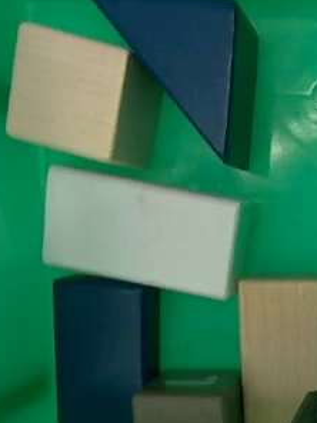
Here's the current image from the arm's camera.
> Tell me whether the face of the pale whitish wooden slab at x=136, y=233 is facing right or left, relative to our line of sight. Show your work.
Normal (right, down, forward): x=-0.42, y=0.00, z=-0.91
Result: left
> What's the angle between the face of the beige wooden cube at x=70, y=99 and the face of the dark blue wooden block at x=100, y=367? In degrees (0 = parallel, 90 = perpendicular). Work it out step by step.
Normal (right, down, forward): x=-0.42, y=-0.04, z=-0.91
Other normal: x=-0.37, y=-0.04, z=-0.93
Result: 3°
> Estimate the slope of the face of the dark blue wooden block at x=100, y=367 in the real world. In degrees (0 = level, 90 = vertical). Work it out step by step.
Normal (right, down, forward): x=-0.37, y=-0.04, z=-0.93
Up: x=-0.36, y=0.00, z=-0.93
Result: 2°
